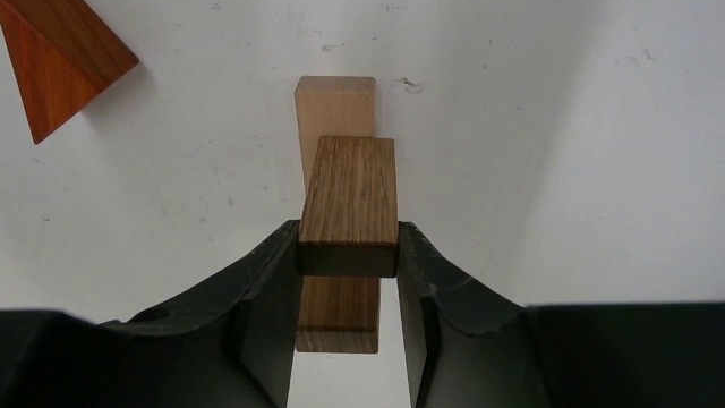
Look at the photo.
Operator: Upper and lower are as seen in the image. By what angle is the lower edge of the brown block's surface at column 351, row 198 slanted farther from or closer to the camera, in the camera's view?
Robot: 50 degrees closer to the camera
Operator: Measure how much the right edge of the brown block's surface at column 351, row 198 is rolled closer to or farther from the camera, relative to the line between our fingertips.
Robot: 2 degrees farther from the camera
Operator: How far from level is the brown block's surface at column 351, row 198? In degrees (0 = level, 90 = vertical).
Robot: 88 degrees
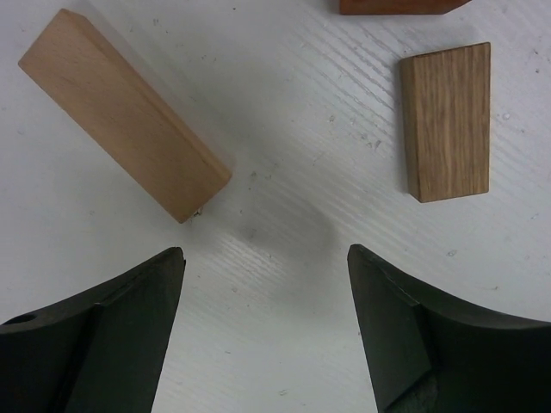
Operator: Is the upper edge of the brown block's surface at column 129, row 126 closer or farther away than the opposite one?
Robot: closer
